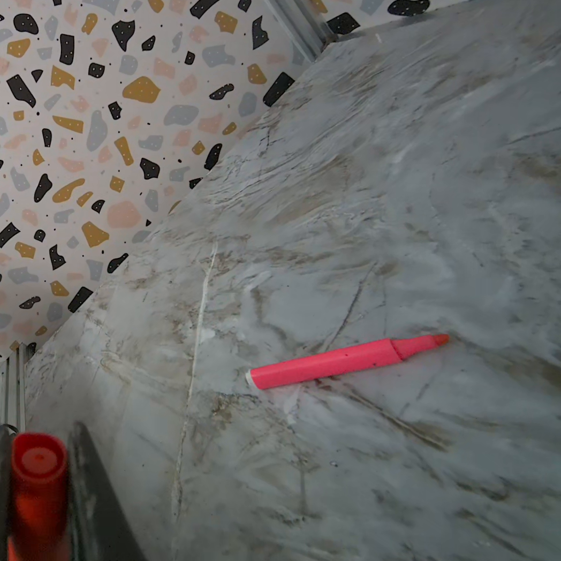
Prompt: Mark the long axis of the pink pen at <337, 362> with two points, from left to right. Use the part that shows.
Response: <248, 380> and <450, 339>

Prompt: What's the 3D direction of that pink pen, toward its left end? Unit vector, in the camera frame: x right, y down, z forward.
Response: [-0.89, 0.39, 0.23]

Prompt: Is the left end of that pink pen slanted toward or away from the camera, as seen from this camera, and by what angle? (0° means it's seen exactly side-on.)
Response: Away from the camera by 12 deg.

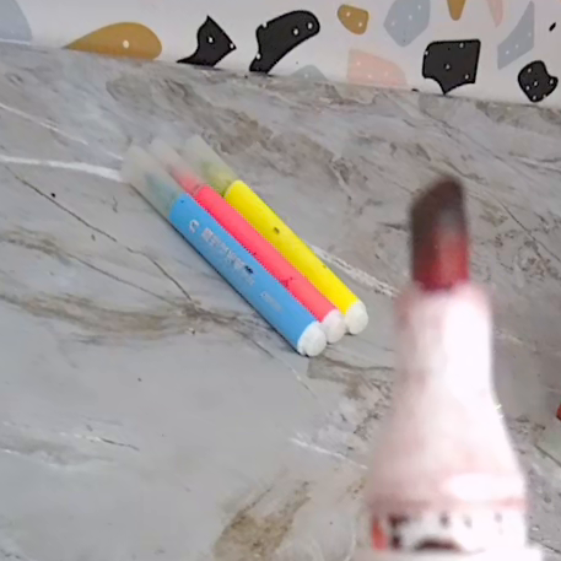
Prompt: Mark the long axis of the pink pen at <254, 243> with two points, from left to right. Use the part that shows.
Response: <151, 143> and <344, 331>

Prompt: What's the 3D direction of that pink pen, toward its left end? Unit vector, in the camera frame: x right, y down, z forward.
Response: [-0.61, -0.52, 0.60]

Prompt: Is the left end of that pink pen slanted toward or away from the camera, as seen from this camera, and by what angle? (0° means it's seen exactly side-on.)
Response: Away from the camera by 40 deg.

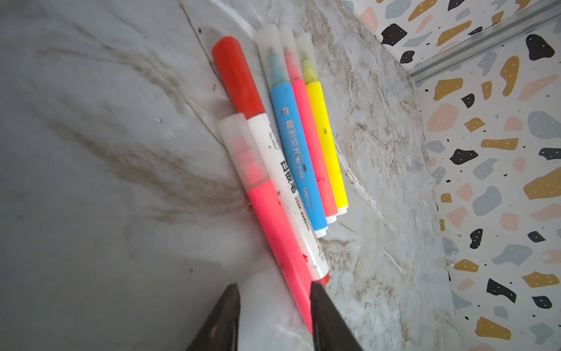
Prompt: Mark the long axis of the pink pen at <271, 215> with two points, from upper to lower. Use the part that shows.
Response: <228, 116> and <319, 328>

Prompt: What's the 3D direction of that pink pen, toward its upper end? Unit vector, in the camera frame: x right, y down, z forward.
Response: [-0.40, -0.91, -0.12]

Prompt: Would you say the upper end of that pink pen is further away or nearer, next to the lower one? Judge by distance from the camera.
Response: Nearer.

